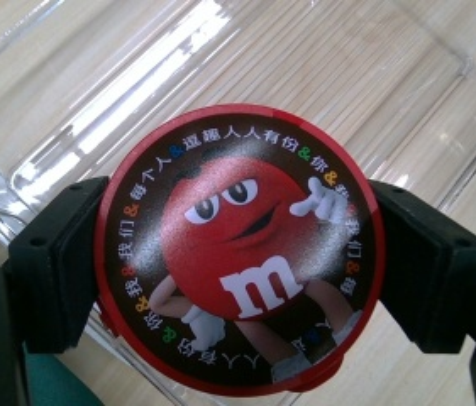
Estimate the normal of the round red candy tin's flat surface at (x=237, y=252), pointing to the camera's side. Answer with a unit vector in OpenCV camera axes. x=0.09, y=-0.08, z=-0.99
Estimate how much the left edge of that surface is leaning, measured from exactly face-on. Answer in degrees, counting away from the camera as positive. -5
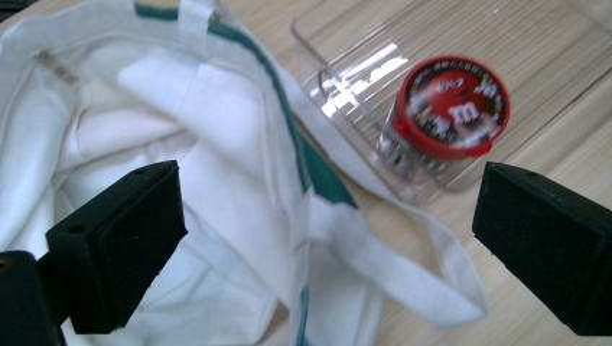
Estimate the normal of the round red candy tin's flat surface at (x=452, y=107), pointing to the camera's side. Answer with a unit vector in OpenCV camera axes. x=-0.14, y=-0.31, z=-0.94
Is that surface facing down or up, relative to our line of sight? up
